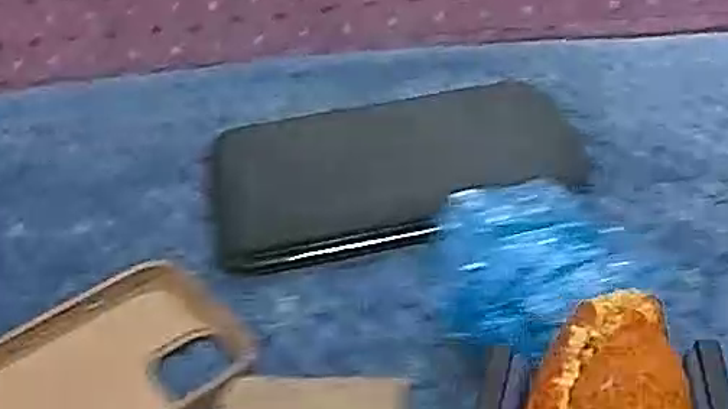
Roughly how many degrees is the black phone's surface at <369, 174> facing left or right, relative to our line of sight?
6° left
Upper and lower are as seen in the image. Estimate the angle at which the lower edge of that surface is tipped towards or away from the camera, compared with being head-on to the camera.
48° towards
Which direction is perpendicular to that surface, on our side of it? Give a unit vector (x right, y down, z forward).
x=-0.08, y=-0.72, z=-0.69
